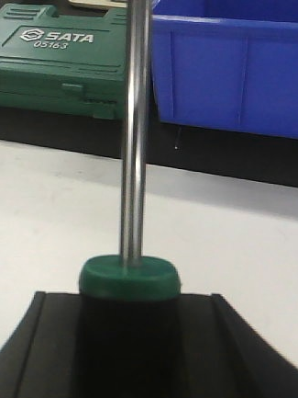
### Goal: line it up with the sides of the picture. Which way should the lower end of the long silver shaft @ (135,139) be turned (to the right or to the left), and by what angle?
turn it to the right by 2°

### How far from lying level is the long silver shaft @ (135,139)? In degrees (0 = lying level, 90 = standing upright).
46°

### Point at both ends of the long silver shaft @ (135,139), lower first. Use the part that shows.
(131,266) and (140,0)

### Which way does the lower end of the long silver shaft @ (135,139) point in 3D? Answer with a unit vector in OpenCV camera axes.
[-0.04, 1.00, 0.02]

